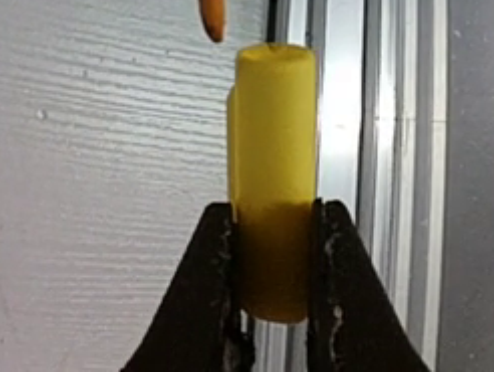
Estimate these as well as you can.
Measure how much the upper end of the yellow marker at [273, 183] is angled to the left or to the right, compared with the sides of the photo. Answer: 0 degrees
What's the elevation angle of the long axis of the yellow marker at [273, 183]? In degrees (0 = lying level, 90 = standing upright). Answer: 16 degrees
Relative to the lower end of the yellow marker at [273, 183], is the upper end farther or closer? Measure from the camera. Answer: closer
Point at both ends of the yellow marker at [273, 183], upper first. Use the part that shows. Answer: [274, 45] and [272, 322]
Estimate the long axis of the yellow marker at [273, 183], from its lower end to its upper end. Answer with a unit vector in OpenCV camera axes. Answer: [0.00, -0.94, -0.35]
